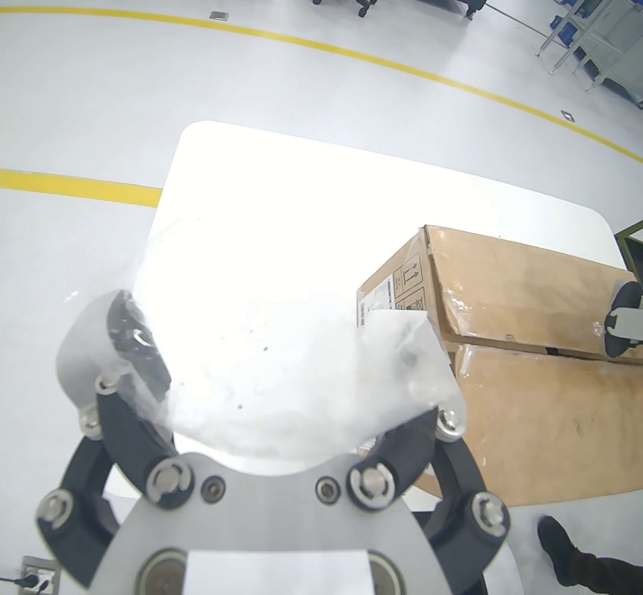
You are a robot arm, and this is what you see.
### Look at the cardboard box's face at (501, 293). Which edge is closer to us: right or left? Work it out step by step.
Normal (right, down, forward): [0.29, -0.37, -0.88]
Result: The left edge.

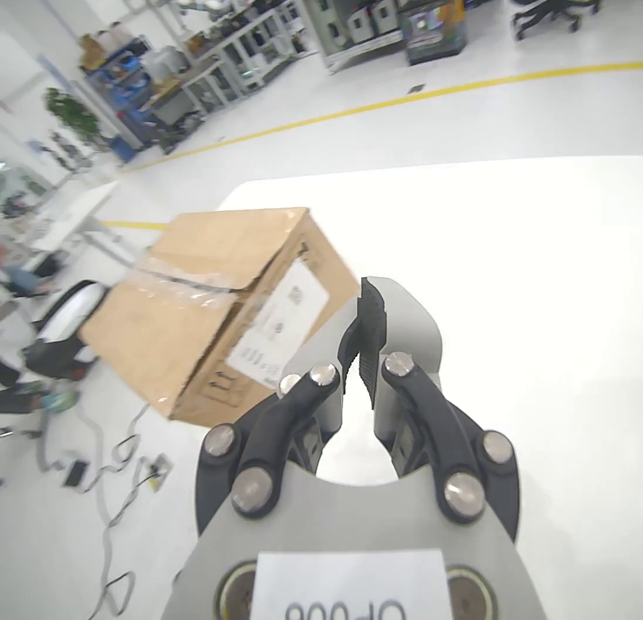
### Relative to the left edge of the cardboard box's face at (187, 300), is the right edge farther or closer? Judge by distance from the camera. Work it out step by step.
Normal (right, down, forward): [-0.52, -0.50, -0.70]
Result: Closer.

